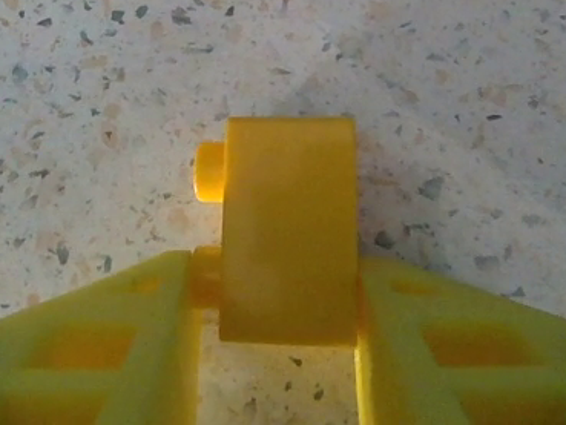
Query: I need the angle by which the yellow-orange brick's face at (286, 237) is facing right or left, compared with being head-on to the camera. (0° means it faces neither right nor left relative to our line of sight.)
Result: 3° left
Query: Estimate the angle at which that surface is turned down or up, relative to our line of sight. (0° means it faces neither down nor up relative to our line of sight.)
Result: 2° down
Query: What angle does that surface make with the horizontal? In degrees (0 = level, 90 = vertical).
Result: 4°
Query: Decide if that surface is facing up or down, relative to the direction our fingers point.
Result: up
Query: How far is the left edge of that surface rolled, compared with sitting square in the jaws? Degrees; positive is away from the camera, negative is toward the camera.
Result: 4
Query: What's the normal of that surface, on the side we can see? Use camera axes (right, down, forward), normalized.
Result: (-0.05, -0.01, -1.00)
